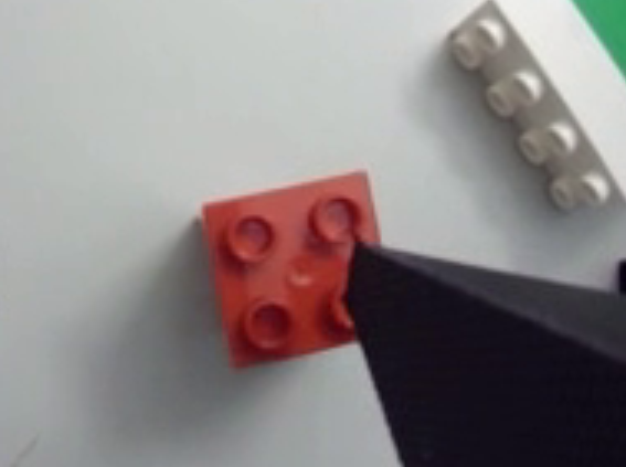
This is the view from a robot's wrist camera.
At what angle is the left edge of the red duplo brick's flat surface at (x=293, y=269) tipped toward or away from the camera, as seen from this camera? Toward by 8°.
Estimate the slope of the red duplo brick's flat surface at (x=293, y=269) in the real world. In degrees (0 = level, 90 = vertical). 1°.
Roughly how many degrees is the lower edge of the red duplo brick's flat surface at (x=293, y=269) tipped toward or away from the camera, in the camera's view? Away by 3°.
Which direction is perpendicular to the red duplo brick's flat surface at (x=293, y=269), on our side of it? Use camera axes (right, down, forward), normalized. (0.17, 0.00, -0.99)
